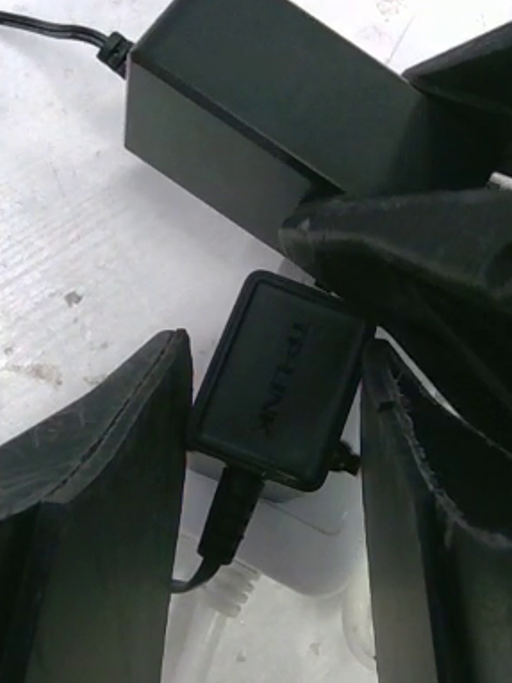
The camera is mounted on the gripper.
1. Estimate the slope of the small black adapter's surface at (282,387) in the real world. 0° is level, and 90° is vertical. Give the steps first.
Normal (right, down, forward): x=0.09, y=-0.21, z=-0.97
Up: x=0.30, y=-0.07, z=-0.95
Result: 14 degrees
